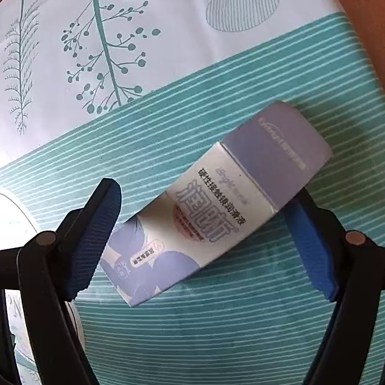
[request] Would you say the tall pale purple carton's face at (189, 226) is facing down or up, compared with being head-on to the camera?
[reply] Down.
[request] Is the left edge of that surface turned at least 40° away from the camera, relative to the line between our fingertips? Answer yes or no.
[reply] No.
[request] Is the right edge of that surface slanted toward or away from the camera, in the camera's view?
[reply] Toward.
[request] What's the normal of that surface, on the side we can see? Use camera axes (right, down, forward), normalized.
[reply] (-0.36, 0.08, -0.93)
